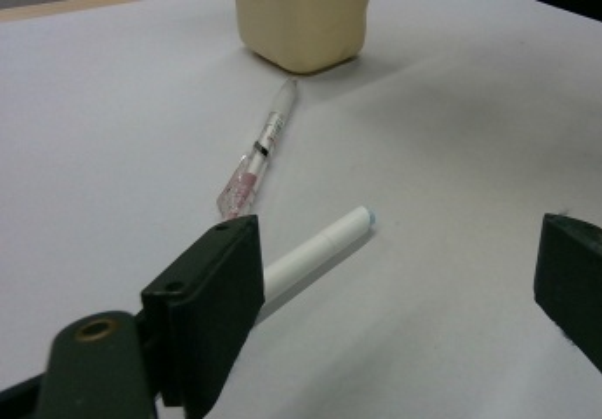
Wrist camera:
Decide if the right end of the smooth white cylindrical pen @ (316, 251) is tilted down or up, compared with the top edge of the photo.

Up.

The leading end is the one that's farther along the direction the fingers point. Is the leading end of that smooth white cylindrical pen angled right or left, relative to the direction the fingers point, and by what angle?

47 degrees right.

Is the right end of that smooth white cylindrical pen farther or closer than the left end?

Farther.

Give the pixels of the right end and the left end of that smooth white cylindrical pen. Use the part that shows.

(372, 213) and (256, 291)

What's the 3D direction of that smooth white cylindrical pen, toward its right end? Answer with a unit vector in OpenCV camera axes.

(0.79, -0.47, 0.40)

